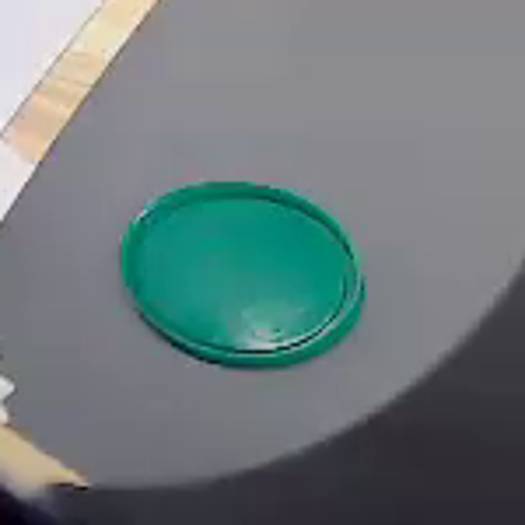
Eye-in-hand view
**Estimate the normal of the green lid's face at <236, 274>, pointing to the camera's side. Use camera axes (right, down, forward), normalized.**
(-0.23, -0.62, -0.75)

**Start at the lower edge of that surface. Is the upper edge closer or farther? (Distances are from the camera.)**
Farther

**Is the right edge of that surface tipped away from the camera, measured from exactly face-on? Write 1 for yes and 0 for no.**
0

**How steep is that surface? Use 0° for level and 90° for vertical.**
0°

